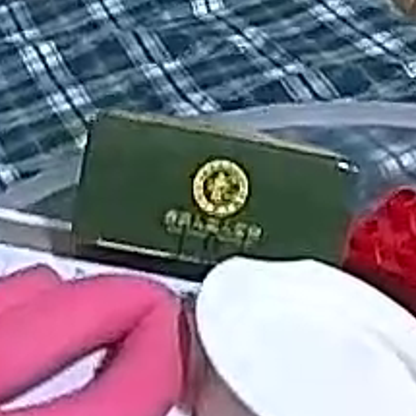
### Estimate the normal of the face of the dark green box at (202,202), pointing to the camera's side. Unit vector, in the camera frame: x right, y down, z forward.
(-0.05, -0.18, -0.98)

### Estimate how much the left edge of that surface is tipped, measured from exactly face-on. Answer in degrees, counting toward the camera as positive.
-3

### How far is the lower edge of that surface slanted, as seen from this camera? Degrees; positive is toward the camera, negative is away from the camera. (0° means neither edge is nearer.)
11

